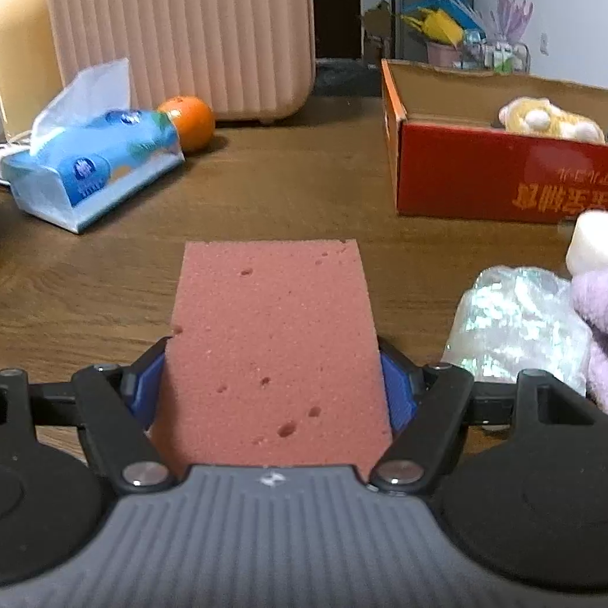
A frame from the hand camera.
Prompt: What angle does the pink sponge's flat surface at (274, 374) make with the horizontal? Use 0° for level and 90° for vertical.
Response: 9 deg

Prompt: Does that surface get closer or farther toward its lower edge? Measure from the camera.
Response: closer

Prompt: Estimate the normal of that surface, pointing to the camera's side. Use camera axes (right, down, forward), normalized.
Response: x=0.02, y=-0.62, z=-0.79

